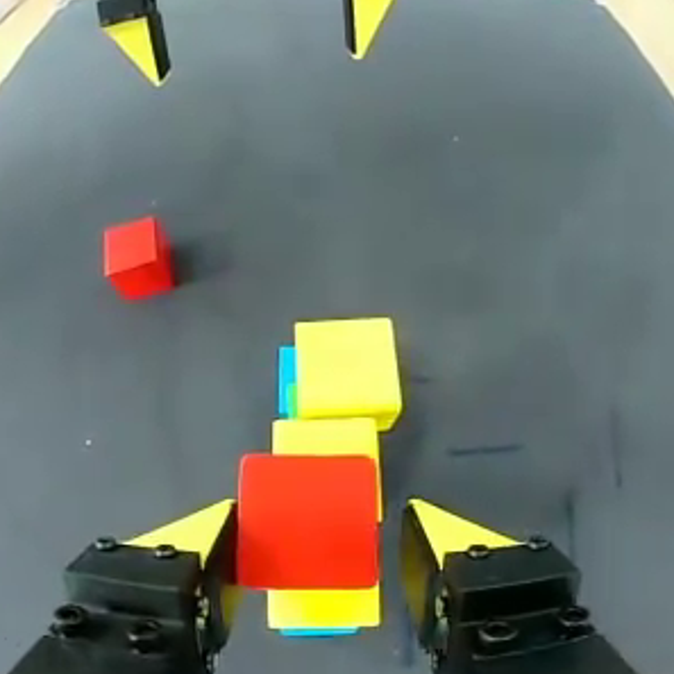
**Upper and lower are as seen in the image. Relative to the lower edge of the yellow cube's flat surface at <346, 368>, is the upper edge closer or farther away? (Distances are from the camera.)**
farther away

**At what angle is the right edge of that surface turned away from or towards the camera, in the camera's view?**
away by 1 degree

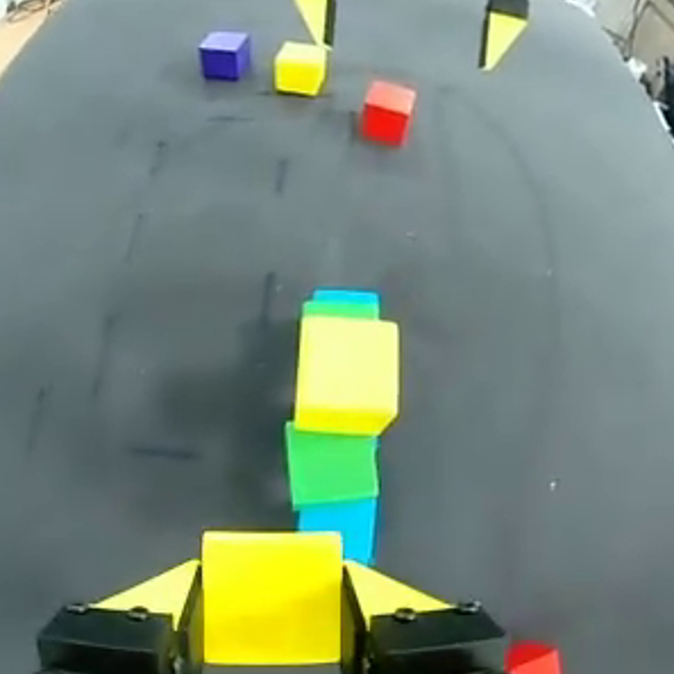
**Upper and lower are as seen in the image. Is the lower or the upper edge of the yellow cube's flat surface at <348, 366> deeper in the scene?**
upper

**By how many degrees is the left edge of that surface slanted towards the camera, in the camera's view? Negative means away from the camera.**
6

